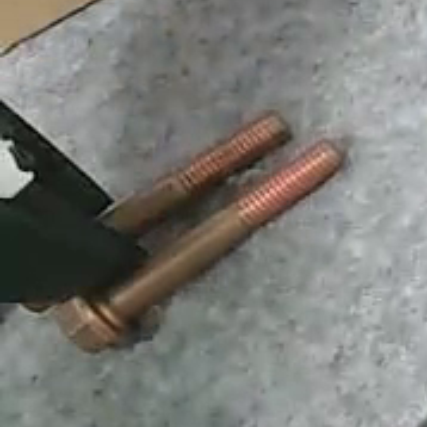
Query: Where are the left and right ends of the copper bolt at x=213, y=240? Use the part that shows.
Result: x=74, y=341 and x=340, y=149
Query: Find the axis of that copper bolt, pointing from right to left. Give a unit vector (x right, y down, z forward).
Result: [-0.77, 0.62, 0.16]
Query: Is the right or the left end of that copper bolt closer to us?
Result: right
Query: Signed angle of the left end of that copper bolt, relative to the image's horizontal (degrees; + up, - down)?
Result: -36
